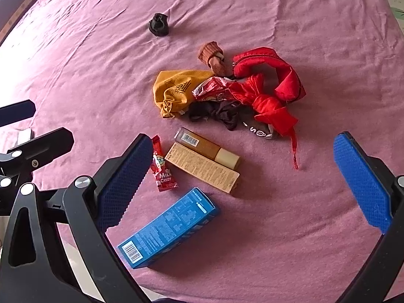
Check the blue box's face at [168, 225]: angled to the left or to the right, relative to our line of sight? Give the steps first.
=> Normal (right, down, forward): x=-0.24, y=-0.34, z=-0.91
Result: To the left
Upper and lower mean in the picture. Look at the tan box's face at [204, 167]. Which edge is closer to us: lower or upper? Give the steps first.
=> Normal (right, down, forward): x=-0.28, y=-0.35, z=-0.90
Result: The lower edge
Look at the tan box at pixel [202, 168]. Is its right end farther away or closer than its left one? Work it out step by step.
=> Ends: right [236, 185]; left [169, 149]
Axis, left to right (right, down, forward): x=0.81, y=0.42, z=-0.41
Result: Closer
